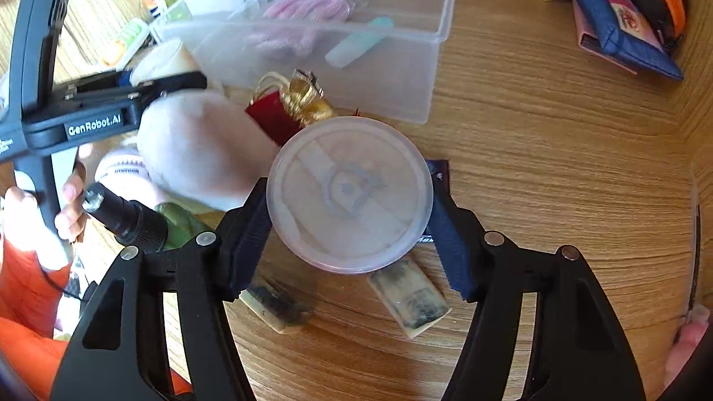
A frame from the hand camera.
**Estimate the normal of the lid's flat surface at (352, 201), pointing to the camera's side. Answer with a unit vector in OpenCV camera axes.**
x=0.00, y=-0.12, z=-0.99

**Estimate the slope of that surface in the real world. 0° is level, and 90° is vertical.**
18 degrees

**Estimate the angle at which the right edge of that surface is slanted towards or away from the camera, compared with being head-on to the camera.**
towards by 1 degree

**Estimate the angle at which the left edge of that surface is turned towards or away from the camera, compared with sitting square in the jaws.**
away by 2 degrees

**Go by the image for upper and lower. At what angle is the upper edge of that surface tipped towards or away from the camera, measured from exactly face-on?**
away by 7 degrees

